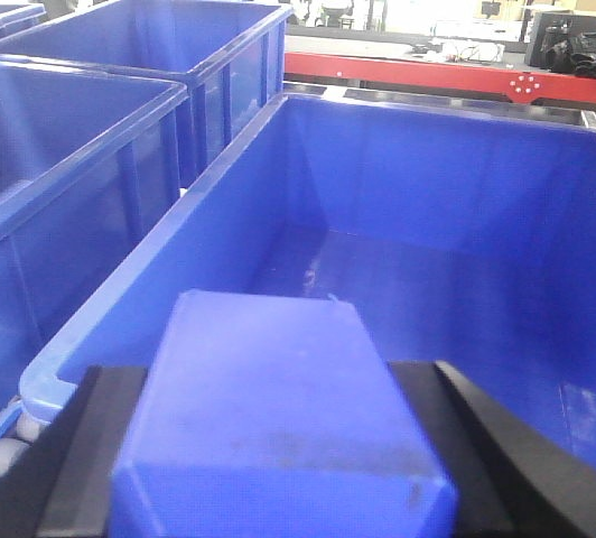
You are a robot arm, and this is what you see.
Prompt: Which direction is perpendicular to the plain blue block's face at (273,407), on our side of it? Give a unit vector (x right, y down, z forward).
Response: (0.07, -0.92, -0.38)

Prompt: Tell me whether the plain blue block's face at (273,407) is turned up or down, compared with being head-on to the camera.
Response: up

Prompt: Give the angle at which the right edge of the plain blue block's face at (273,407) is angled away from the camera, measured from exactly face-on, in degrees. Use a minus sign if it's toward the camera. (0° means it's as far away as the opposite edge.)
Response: 5

